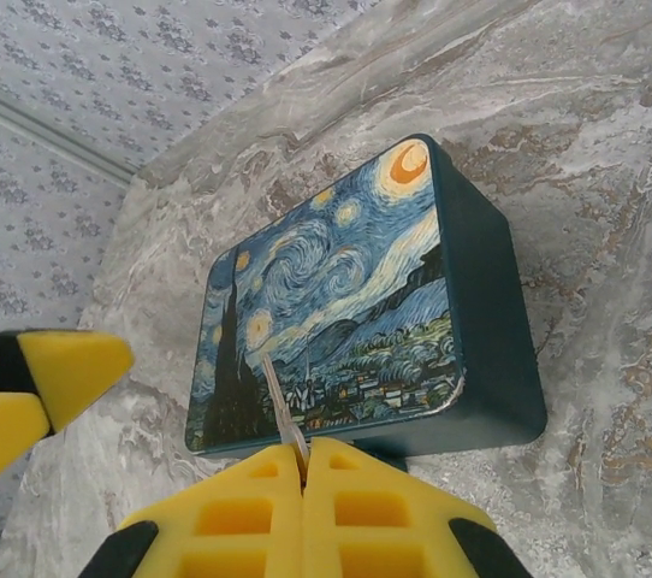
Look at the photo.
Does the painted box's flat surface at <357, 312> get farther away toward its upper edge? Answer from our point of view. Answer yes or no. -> yes
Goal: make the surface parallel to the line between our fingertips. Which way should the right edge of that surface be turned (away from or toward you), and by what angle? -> turn it 46 deg away from me
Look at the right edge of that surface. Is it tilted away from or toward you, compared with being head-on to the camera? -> toward me
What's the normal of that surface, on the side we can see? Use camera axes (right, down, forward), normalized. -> x=-0.69, y=-0.35, z=-0.64
